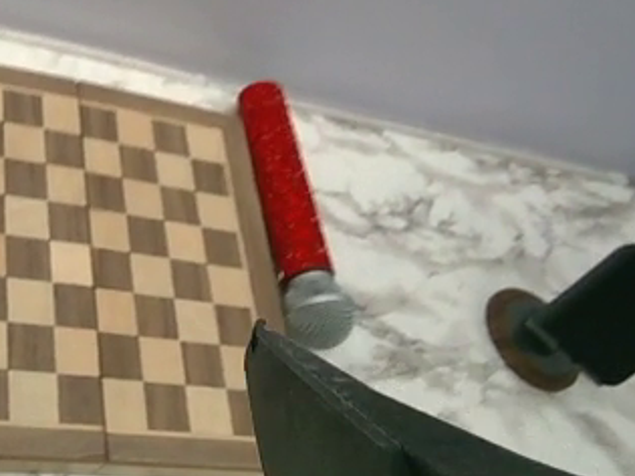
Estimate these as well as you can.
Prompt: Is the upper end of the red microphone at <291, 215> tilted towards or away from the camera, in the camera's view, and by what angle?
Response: 34° away

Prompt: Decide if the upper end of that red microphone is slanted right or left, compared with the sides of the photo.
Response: left

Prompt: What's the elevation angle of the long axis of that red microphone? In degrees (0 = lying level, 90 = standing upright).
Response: 3°

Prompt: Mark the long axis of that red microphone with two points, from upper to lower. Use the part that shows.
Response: <256, 82> and <325, 348>

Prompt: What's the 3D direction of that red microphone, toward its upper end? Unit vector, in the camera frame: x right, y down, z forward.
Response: (-0.22, -0.83, 0.51)

